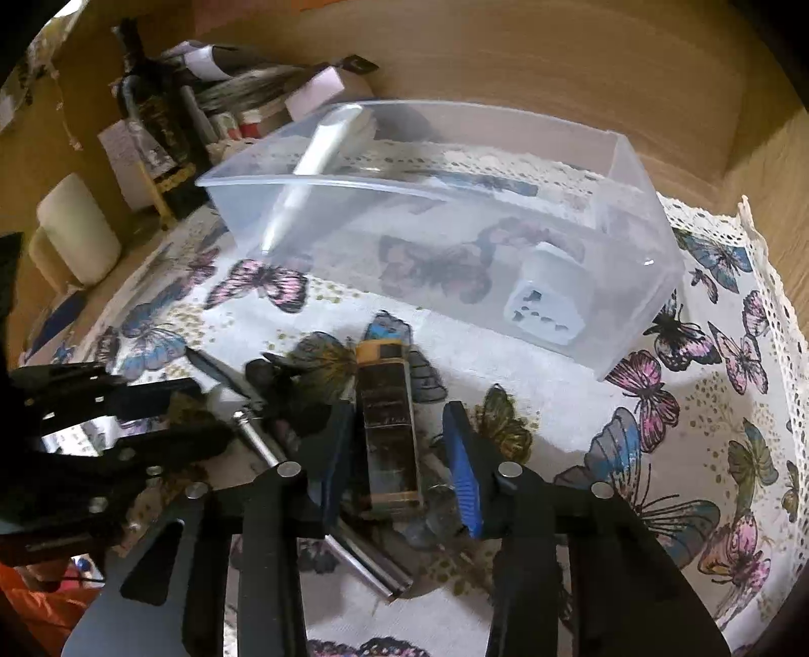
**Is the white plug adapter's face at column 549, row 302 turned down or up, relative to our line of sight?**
down

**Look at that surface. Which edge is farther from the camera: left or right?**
the left edge

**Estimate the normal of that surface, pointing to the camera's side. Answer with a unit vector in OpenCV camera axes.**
(-0.45, 0.77, -0.45)

